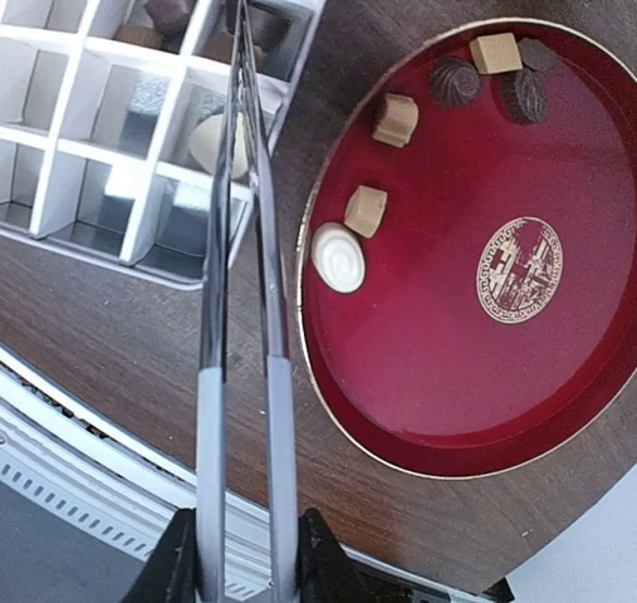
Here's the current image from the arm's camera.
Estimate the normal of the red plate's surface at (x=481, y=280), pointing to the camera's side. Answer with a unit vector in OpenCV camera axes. [0.16, 0.38, -0.91]
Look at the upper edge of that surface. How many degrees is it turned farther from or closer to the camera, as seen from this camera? 23 degrees closer
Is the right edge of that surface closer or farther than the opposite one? Farther
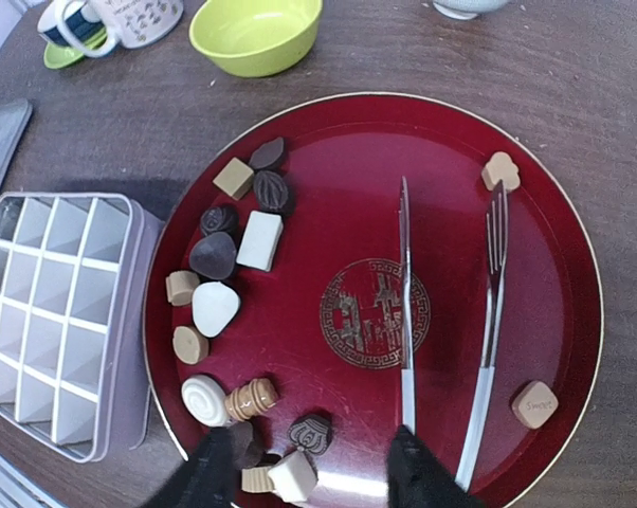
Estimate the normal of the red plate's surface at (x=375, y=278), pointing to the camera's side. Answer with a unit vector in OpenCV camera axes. [-0.13, -0.25, -0.96]
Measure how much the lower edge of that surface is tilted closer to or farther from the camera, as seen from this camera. 10 degrees closer
